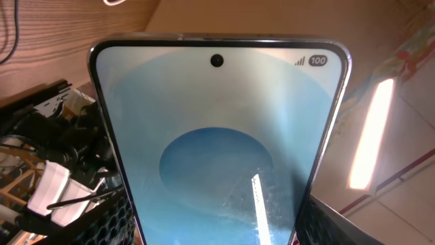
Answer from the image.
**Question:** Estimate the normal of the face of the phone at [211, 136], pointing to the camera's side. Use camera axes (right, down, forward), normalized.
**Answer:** (-0.05, 0.48, -0.87)

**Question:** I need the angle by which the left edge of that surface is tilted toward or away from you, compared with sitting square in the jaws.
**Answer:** Away from me by 2 degrees.

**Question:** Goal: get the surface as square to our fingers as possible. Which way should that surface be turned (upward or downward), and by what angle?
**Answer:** Turn it upward by 3 degrees.

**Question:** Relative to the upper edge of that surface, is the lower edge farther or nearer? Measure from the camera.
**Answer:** Farther.

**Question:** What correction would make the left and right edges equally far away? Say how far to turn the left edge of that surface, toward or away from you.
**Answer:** Turn it toward me by 5 degrees.

